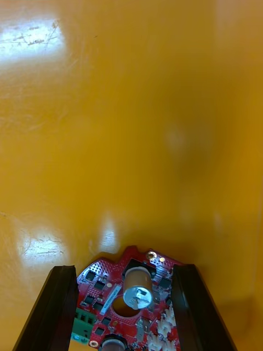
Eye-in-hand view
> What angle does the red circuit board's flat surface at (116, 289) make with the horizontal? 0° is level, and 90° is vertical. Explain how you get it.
Normal (right, down, forward): (0.03, 0.31, -0.95)
Up: (0.11, 0.38, -0.92)
Result: 7°
